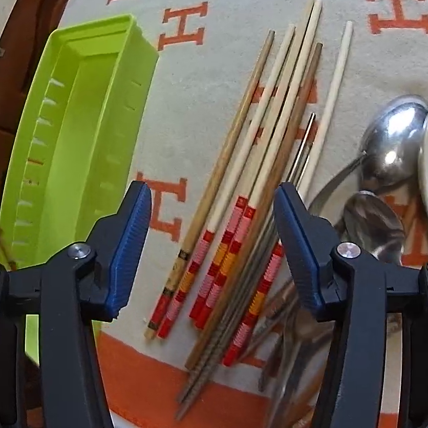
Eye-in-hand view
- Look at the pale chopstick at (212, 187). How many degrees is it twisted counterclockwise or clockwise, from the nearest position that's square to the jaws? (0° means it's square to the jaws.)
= clockwise by 23°
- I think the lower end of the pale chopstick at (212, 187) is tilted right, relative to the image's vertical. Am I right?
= no
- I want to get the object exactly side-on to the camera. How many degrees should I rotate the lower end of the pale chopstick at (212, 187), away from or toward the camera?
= turn it toward the camera by 5°
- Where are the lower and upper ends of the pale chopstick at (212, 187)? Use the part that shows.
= (147, 339) and (272, 30)
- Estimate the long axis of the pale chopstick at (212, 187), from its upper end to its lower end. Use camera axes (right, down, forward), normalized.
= [-0.37, 0.92, 0.14]
